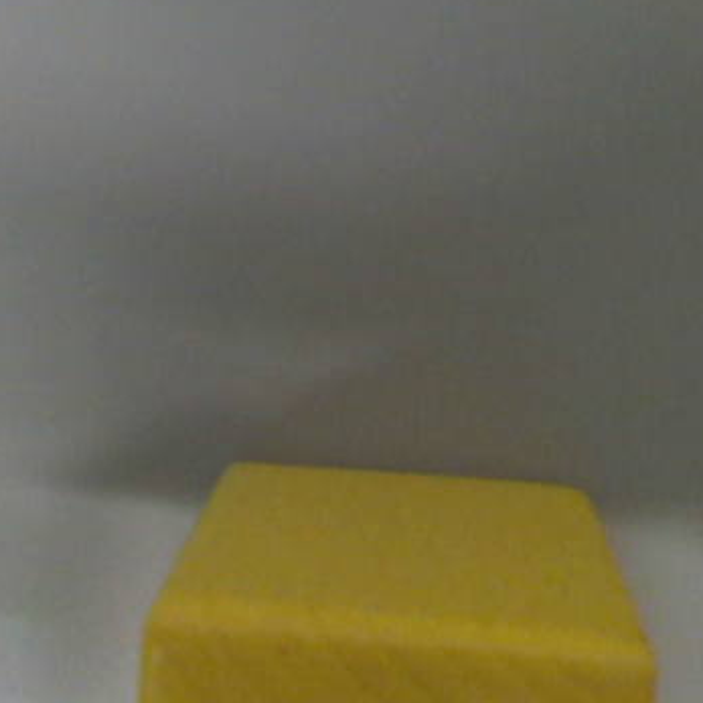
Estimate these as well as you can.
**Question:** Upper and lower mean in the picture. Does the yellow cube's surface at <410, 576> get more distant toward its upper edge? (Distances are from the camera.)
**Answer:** yes

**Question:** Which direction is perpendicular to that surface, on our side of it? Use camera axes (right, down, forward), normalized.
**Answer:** x=0.06, y=-0.96, z=-0.29

